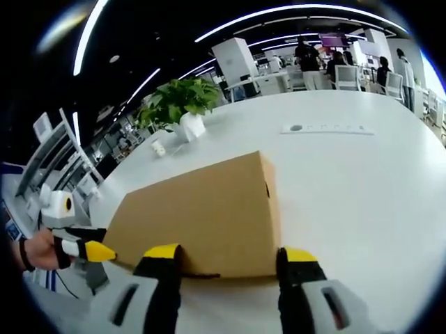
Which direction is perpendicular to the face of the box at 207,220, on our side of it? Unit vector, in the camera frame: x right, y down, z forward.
(-0.39, -0.75, -0.54)

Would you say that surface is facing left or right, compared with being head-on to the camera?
Left

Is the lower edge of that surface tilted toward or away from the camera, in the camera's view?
Toward

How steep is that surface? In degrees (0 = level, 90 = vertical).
2 deg

